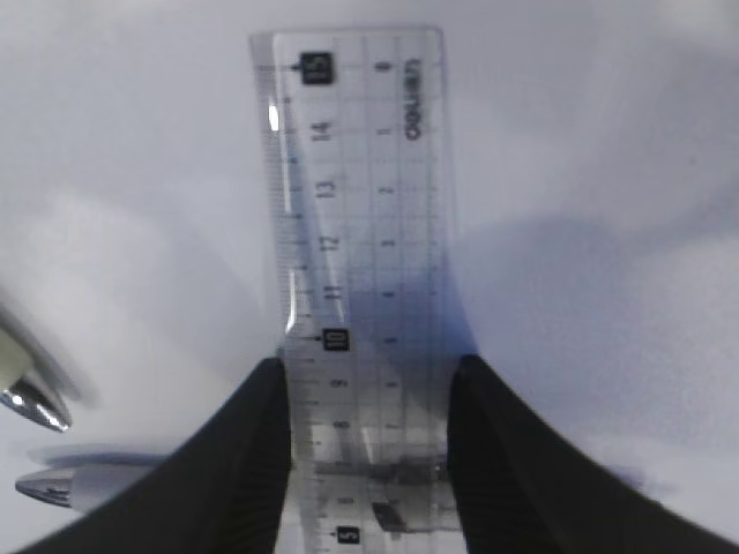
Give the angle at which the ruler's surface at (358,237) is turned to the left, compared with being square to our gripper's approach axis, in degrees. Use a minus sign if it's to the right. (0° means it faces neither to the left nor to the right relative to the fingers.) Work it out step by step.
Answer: Normal (right, down, forward): x=-0.09, y=0.50, z=-0.86
Fingers: x=-0.02, y=-0.45, z=0.89
Result: 6
